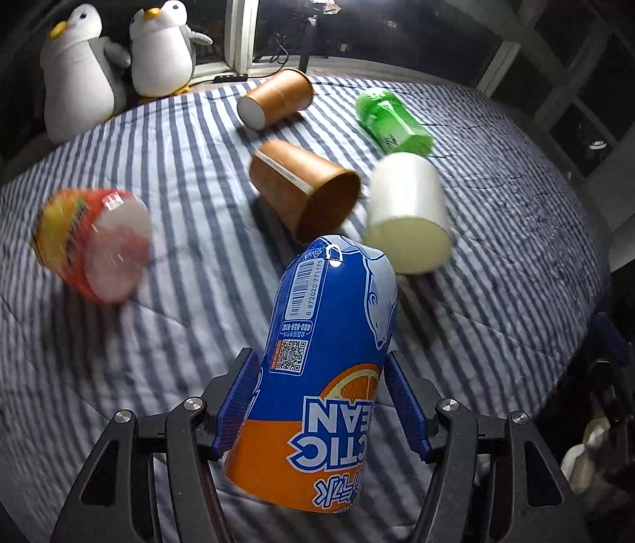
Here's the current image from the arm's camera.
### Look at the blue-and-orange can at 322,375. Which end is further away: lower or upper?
upper

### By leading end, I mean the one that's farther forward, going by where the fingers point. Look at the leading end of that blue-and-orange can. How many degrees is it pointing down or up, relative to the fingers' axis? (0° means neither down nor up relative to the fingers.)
45° up

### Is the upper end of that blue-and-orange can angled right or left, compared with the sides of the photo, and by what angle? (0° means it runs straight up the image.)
13° right

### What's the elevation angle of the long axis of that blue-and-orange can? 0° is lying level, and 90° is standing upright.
3°

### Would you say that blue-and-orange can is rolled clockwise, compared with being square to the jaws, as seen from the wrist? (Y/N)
Y

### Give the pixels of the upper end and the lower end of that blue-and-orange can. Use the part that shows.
352,238 and 288,507

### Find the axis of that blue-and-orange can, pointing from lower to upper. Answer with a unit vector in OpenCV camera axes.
[0.23, -0.82, 0.52]

